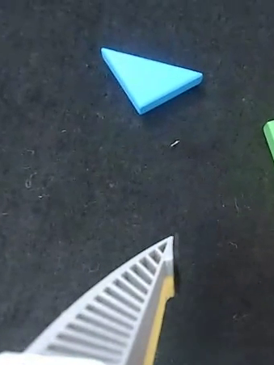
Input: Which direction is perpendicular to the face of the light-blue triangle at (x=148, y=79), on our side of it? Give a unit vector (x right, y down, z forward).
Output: x=-0.05, y=-0.28, z=-0.96
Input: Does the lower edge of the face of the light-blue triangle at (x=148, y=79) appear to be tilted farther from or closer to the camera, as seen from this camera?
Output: Closer
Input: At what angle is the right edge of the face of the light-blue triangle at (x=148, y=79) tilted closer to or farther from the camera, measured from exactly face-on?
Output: 1 degree closer
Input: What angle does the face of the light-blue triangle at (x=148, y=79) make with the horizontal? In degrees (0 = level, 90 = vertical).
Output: 3 degrees
